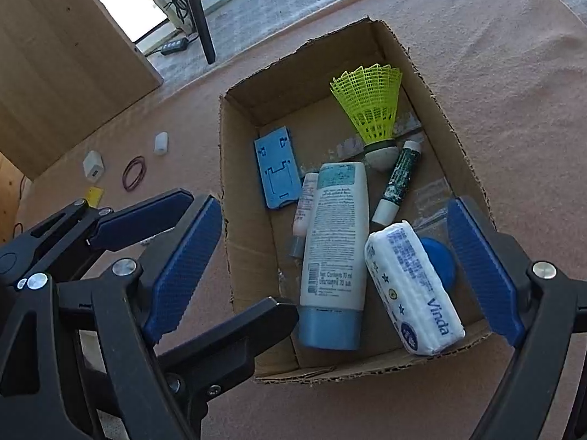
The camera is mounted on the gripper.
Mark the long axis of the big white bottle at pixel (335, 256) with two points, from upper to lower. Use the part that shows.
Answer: (344, 161) and (325, 349)
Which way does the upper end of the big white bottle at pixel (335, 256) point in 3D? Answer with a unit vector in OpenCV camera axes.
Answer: [0.15, -0.95, 0.26]
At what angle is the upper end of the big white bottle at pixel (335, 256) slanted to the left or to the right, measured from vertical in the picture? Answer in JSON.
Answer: {"direction": "right", "degrees": 6}
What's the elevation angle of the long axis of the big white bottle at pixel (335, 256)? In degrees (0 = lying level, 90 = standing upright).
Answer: 1°
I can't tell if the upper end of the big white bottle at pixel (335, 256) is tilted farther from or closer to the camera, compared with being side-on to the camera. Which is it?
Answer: farther
